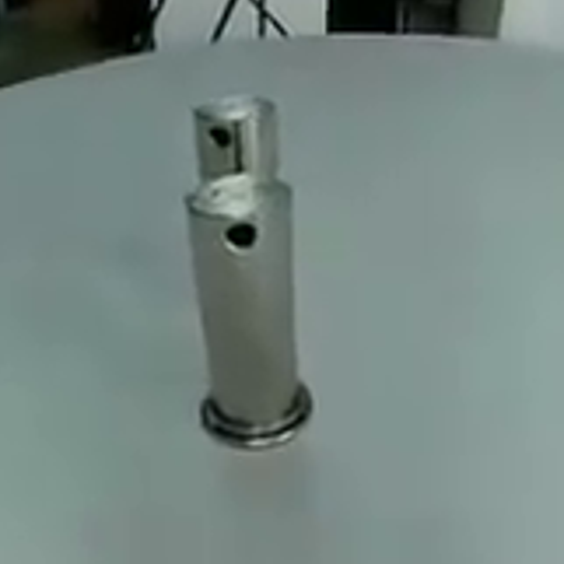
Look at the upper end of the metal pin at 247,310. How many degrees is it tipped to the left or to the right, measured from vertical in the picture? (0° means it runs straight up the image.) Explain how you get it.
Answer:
Ends: upper 235,175; lower 259,447
Result: left by 5°
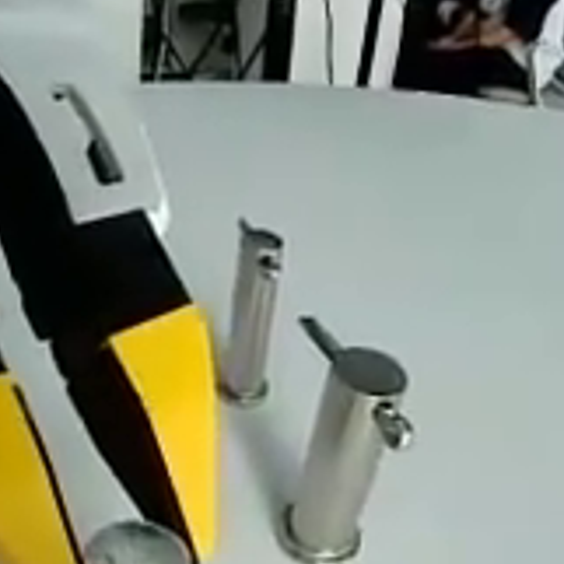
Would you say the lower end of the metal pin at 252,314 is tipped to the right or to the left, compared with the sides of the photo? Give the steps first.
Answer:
Ends: lower 238,402; upper 264,225
Result: left
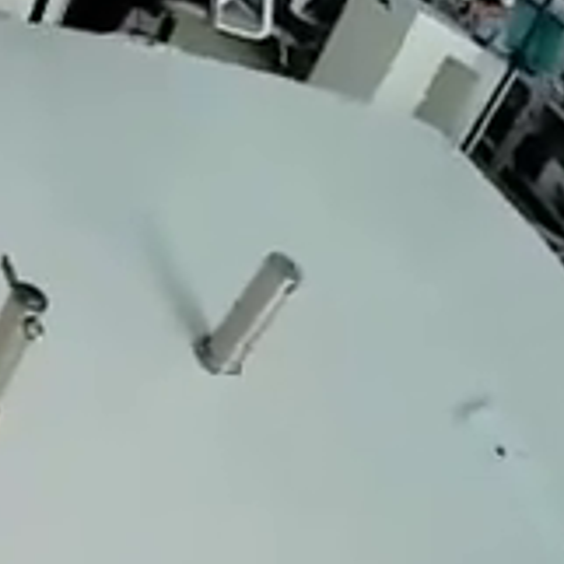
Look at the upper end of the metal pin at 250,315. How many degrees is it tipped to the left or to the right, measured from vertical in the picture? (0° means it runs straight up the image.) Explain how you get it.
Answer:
Ends: upper 290,260; lower 208,369
Result: right by 37°
